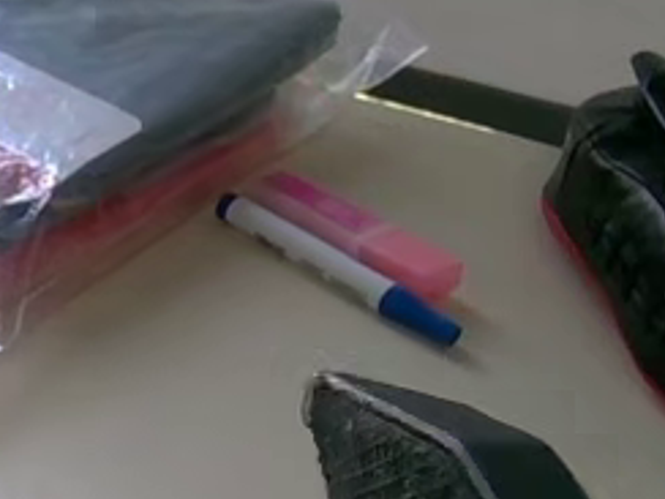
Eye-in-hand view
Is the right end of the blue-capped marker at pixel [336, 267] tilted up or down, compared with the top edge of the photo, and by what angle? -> Down by 31 degrees
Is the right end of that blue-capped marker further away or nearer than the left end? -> Nearer
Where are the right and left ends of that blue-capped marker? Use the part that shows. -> [458, 339] and [221, 199]
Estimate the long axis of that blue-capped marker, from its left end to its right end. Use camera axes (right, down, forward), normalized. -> (0.73, 0.46, -0.51)
